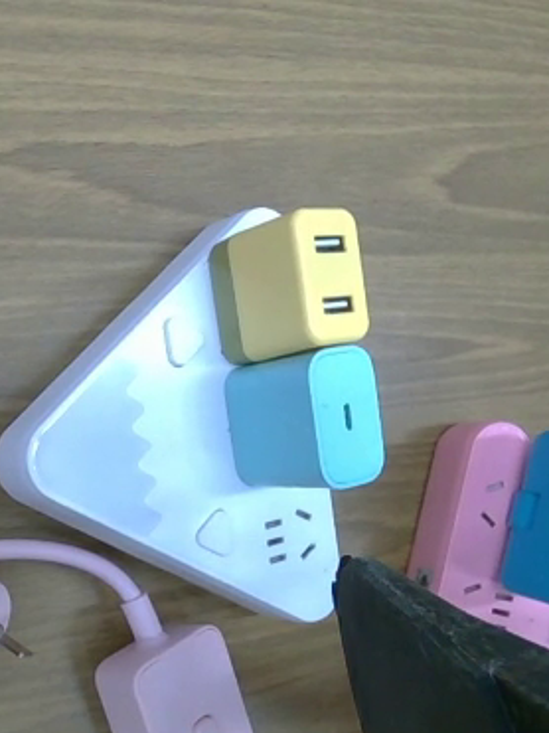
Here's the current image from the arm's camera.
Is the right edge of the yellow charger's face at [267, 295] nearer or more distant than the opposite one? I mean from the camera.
Nearer
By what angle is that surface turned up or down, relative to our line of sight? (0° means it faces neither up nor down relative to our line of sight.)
5° down
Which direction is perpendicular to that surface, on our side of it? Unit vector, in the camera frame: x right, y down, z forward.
x=-0.75, y=0.11, z=-0.66
